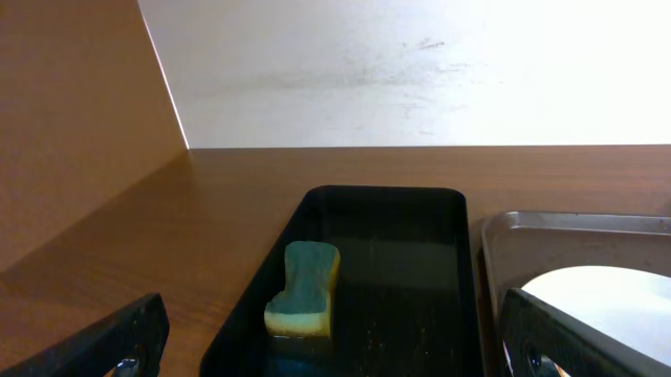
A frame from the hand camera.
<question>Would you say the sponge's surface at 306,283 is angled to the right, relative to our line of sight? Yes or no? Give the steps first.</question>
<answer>Normal (right, down, forward): x=-0.08, y=-0.83, z=-0.56
Result: no</answer>
